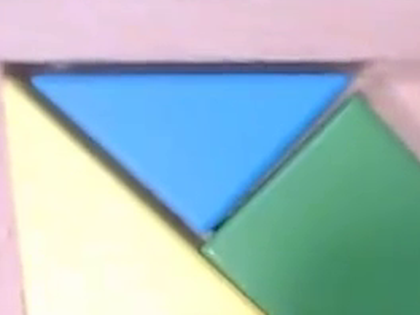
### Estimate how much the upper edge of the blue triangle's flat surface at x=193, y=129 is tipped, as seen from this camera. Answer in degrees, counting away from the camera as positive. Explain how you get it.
Normal (right, down, forward): [-0.13, 0.08, -0.99]
Result: -3

